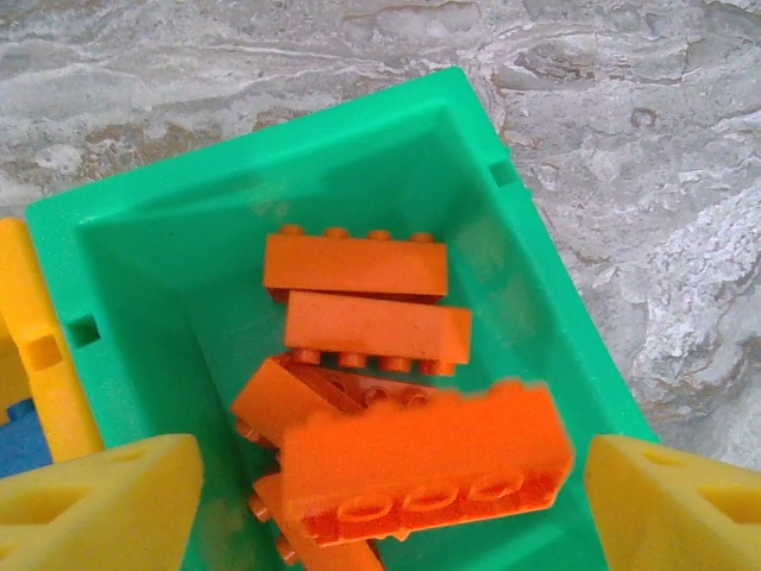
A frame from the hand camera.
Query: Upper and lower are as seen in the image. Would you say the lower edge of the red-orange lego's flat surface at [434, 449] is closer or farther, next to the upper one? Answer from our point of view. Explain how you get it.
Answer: Normal (right, down, forward): (-0.03, -0.52, -0.85)
Result: Closer
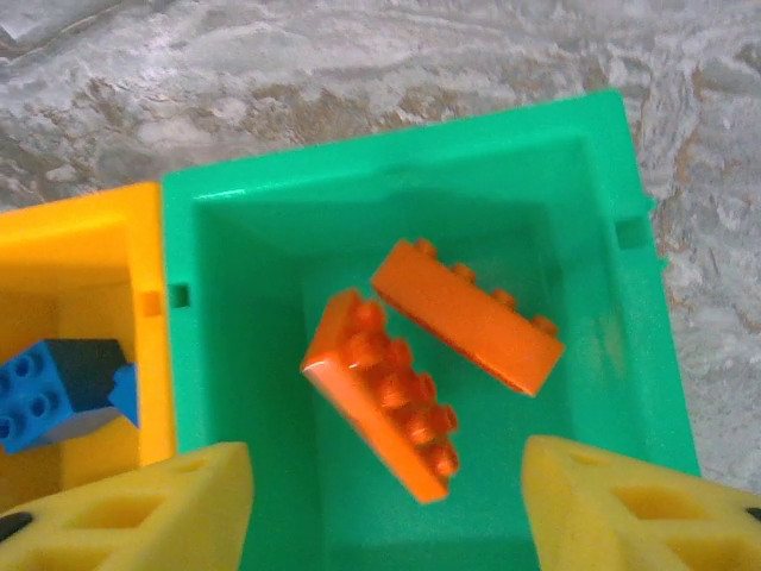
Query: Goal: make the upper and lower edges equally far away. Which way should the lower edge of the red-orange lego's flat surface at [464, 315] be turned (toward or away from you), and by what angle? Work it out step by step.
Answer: Normal (right, down, forward): (-0.17, -0.11, -0.98)
Result: Turn it away from me by 3°
